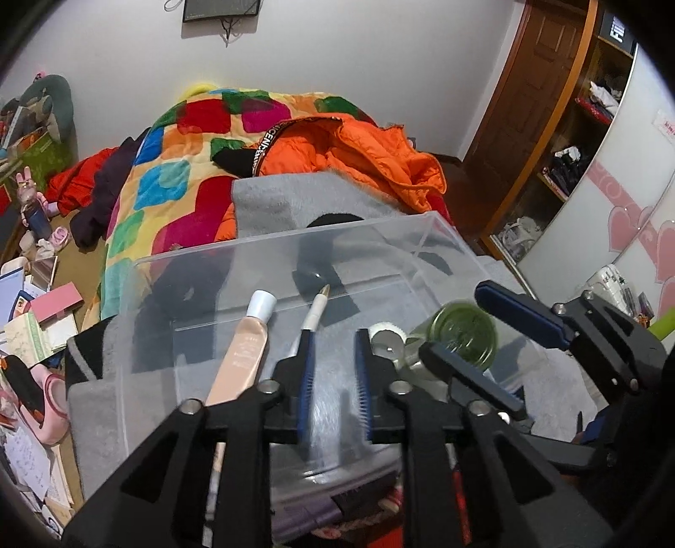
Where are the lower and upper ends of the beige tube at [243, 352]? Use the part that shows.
[221, 412] and [268, 292]
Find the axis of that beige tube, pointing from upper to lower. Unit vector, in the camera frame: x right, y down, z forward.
[-0.24, 0.80, -0.56]
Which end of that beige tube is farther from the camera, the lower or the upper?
upper
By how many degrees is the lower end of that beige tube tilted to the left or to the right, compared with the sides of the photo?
21° left
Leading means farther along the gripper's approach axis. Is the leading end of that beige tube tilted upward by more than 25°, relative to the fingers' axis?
yes
